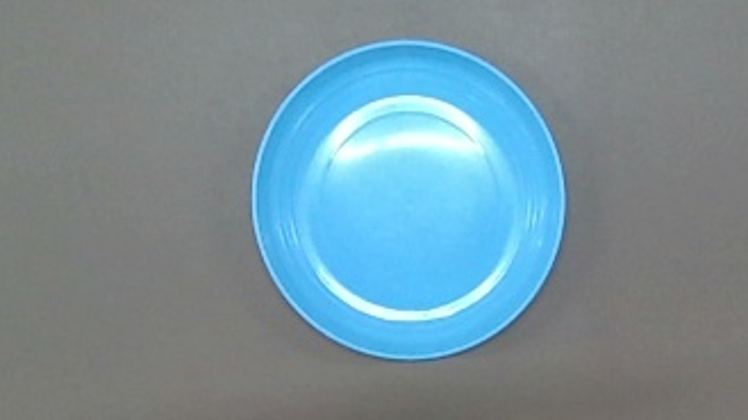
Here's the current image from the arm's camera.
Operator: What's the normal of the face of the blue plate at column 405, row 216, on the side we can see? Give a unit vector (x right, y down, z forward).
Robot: (-0.03, -0.02, -1.00)
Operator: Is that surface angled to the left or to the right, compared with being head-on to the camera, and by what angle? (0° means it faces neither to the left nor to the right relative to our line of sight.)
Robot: 0°
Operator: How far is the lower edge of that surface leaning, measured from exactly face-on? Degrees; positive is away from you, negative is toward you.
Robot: -1
